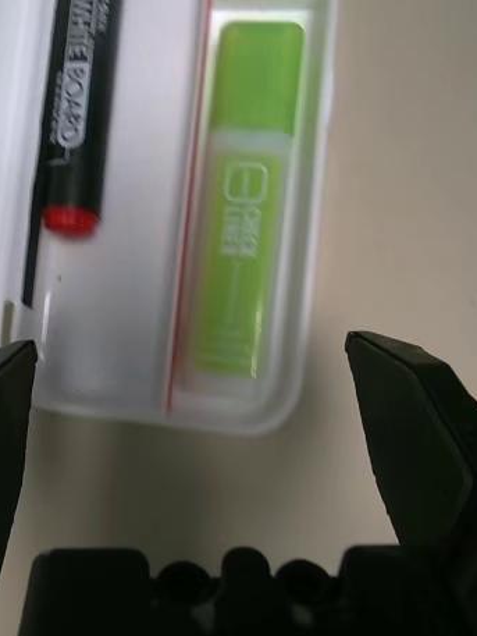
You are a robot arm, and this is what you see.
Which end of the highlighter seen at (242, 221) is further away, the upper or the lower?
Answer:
upper
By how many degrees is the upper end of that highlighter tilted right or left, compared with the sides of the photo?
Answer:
right by 8°
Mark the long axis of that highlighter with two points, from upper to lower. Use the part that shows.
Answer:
(270, 21) and (217, 395)
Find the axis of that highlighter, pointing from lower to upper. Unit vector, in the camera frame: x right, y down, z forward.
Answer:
(0.14, -0.98, 0.11)
